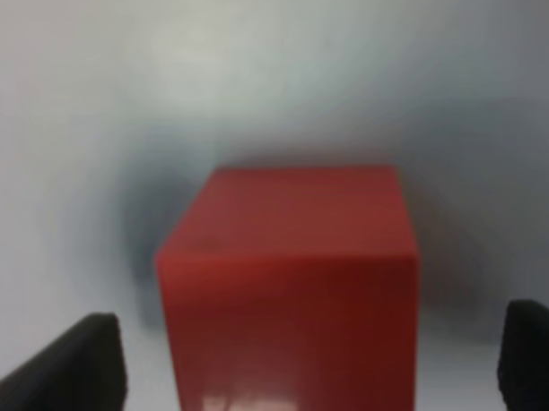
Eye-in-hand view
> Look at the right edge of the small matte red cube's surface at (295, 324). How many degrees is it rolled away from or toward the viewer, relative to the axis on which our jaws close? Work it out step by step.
Normal (right, down, forward): [-0.08, 0.40, -0.91]
Line between the fingertips: [1.00, 0.00, 0.01]
Result: 5° toward
